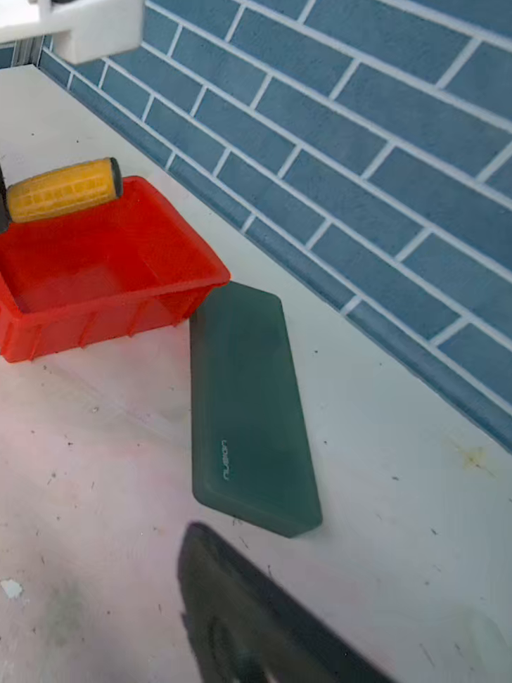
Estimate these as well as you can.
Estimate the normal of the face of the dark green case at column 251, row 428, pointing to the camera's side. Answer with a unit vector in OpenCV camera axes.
[0.47, -0.61, -0.63]

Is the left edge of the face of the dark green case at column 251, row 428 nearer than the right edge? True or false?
true

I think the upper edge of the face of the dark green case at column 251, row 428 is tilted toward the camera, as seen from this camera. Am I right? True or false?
false

